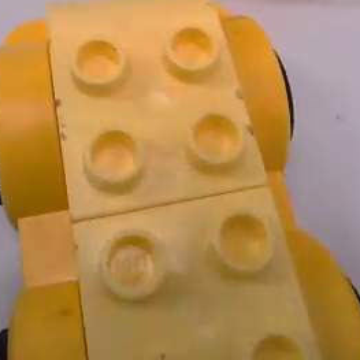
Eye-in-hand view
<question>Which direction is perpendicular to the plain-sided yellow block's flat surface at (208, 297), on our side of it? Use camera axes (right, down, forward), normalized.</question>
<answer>x=0.13, y=-0.26, z=-0.96</answer>
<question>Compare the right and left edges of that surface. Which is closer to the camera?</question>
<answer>Left.</answer>
